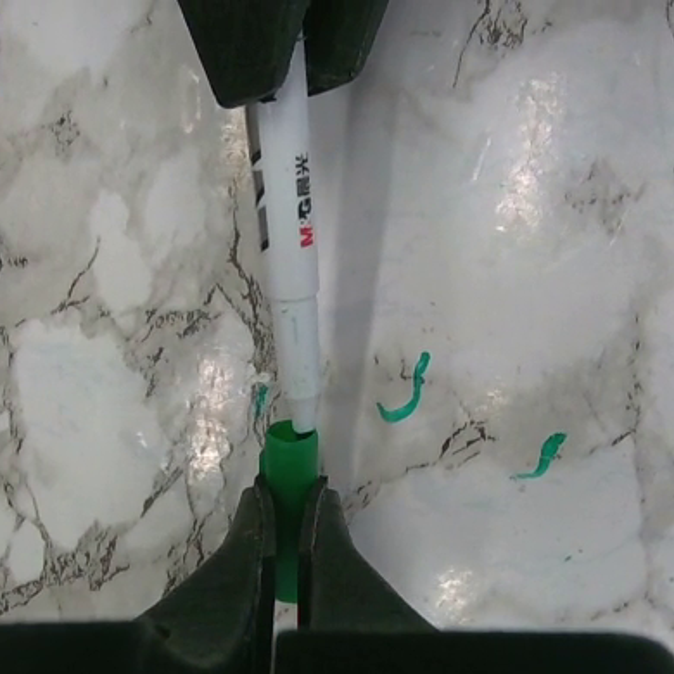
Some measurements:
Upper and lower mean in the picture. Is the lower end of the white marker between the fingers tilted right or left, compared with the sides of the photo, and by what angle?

4 deg right

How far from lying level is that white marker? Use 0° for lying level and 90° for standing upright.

21 deg

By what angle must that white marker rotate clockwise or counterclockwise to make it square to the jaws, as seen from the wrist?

turn it 2 deg clockwise

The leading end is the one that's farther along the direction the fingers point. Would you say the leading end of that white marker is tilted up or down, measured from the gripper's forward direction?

up

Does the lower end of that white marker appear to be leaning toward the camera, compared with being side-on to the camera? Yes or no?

no

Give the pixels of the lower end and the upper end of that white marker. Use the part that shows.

<303, 433> and <278, 41>

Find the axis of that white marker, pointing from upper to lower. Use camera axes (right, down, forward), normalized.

(0.03, 0.91, 0.42)

